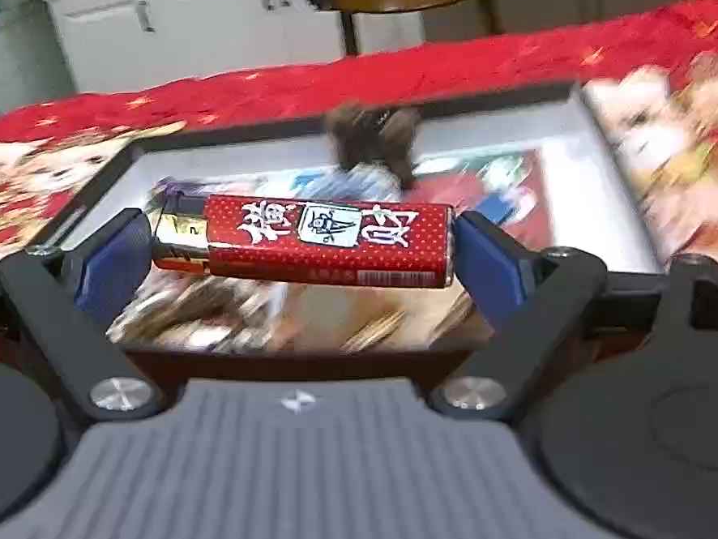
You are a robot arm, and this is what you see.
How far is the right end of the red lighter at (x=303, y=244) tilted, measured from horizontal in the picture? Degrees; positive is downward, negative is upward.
2
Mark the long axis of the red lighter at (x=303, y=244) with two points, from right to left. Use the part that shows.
(x=452, y=246) and (x=153, y=234)
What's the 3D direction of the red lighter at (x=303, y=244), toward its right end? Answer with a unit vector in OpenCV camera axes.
(1.00, 0.03, 0.06)
